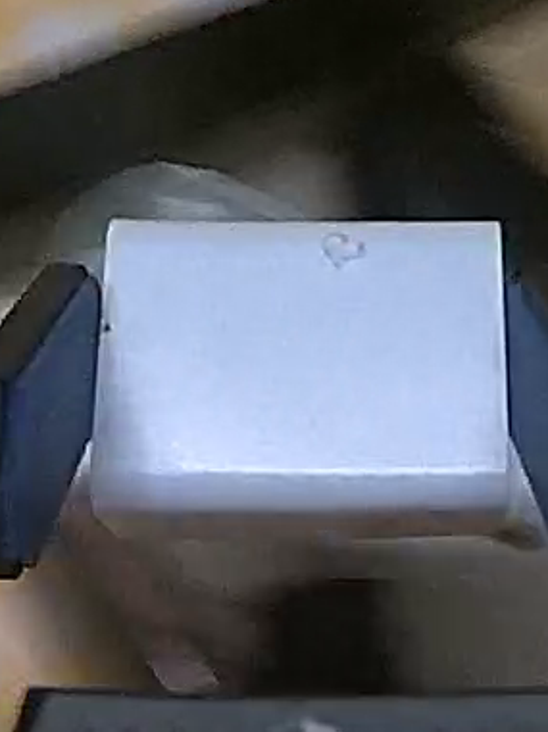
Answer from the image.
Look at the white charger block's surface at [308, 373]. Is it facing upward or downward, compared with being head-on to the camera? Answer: upward
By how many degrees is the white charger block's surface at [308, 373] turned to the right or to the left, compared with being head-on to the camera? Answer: 1 deg to the left
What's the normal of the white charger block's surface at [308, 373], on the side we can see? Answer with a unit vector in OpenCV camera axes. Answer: [-0.04, -0.30, -0.95]
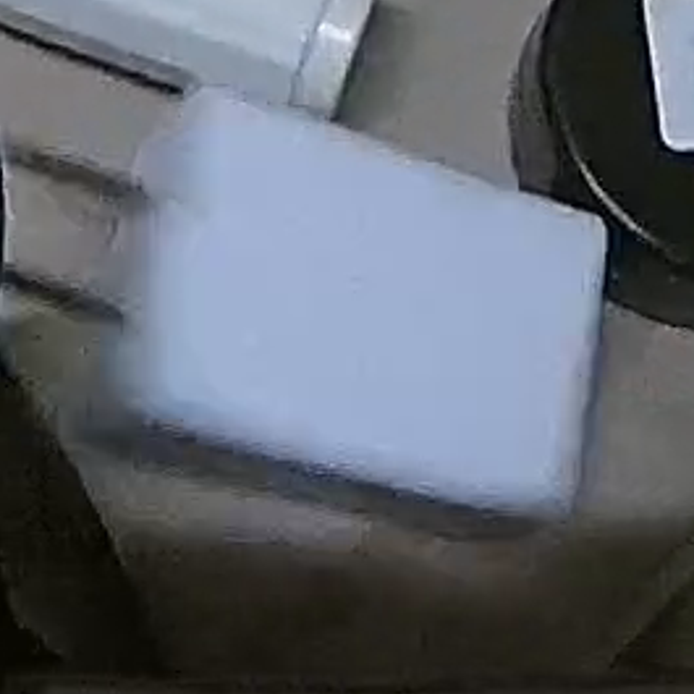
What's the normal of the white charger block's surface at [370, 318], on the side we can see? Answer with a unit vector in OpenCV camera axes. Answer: [0.19, -0.15, -0.97]
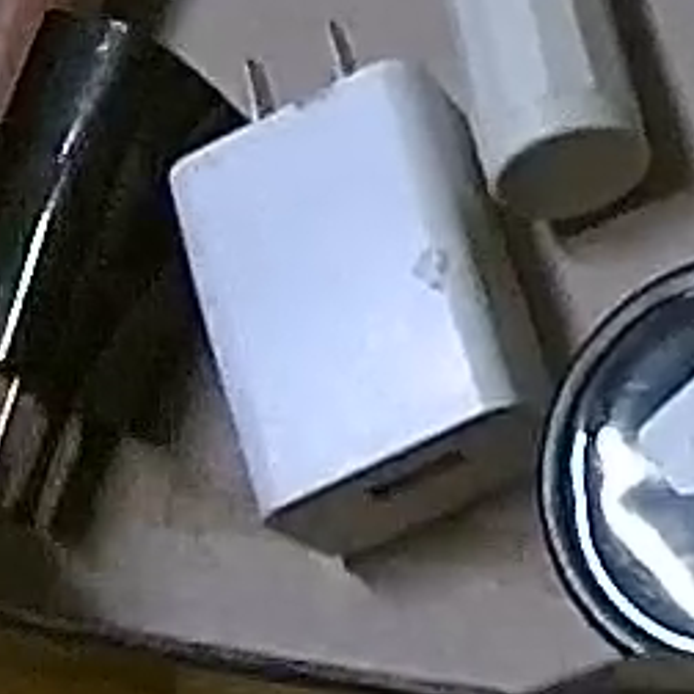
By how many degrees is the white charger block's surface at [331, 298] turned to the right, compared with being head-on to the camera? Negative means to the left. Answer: -28
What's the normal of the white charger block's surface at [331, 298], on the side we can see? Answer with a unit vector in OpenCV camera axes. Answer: [-0.45, -0.27, -0.85]
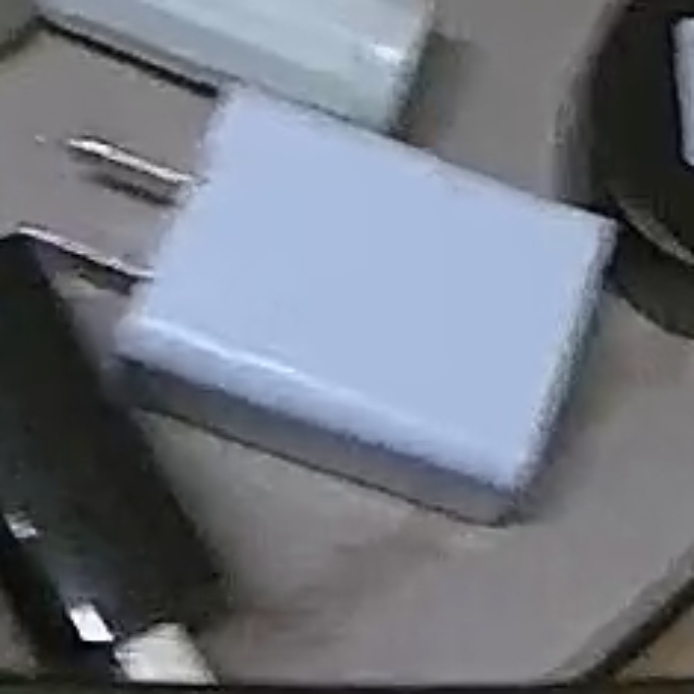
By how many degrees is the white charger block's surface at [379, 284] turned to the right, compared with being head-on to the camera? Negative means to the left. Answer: 8
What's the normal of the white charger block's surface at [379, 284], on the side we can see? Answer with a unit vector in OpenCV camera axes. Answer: [0.13, -0.26, -0.96]
